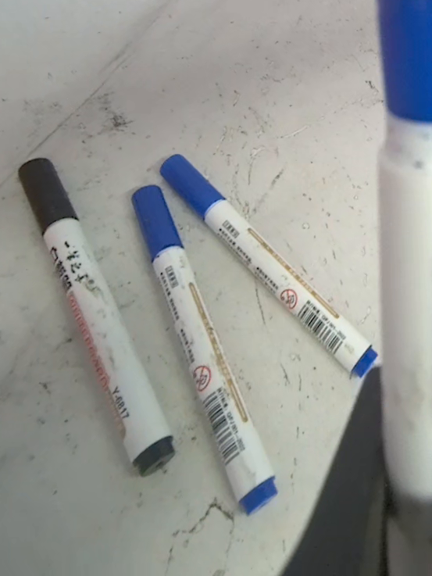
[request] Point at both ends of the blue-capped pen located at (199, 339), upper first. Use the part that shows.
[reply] (143, 186) and (261, 508)
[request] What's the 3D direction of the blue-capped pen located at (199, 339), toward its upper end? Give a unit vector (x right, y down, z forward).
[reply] x=-0.38, y=-0.83, z=0.41
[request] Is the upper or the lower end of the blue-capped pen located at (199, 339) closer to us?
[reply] the lower end
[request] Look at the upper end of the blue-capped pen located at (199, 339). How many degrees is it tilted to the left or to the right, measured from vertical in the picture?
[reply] to the left by 20 deg
